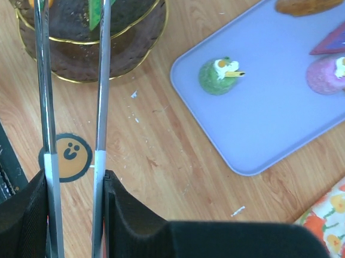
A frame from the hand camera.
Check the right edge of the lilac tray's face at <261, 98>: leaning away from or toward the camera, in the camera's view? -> away from the camera
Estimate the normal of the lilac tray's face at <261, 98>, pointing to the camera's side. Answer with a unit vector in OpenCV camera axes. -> [0.22, -0.03, -0.98]
